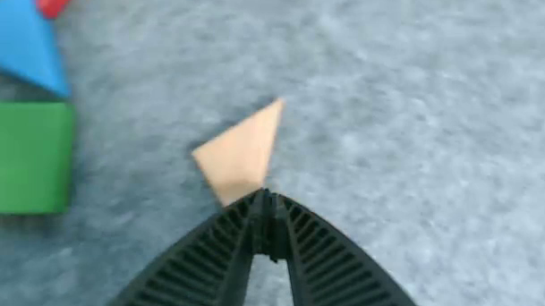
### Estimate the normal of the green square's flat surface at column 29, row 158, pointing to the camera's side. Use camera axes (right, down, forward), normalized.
(-0.02, -0.10, -1.00)

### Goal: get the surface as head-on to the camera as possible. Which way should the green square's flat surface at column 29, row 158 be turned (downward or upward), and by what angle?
Turn it down by 6 degrees.

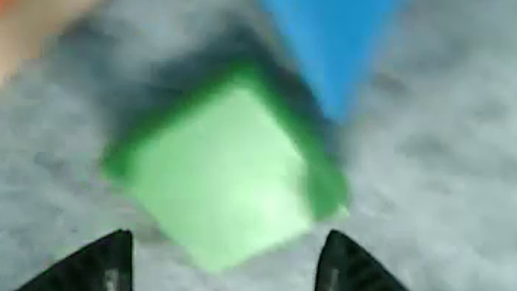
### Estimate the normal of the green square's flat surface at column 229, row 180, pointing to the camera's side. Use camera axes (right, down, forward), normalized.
(-0.01, 0.58, -0.82)

